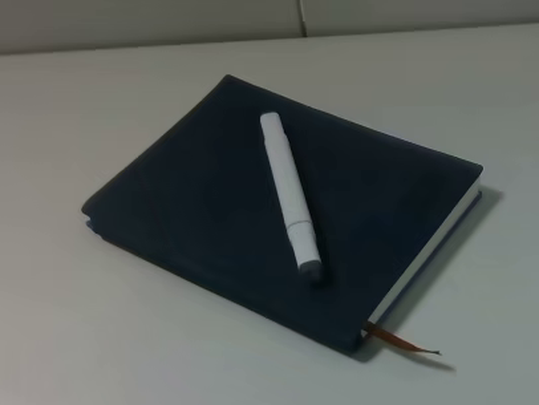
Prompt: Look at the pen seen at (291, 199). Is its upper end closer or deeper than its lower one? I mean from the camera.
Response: Deeper

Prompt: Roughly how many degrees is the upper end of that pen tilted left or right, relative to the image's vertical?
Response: 15 degrees left

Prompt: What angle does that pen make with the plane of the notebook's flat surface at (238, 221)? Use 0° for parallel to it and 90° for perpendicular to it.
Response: 1 degree

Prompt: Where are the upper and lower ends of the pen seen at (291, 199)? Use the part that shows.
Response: (268, 112) and (313, 283)

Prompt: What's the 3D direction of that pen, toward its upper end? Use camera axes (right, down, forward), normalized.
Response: x=-0.15, y=-0.65, z=0.74

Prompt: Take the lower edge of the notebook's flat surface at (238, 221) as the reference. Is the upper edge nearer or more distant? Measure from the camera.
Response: More distant

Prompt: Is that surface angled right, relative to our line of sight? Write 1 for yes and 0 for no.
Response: 0

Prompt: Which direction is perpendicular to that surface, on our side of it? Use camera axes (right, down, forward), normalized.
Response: x=-0.17, y=-0.72, z=-0.67

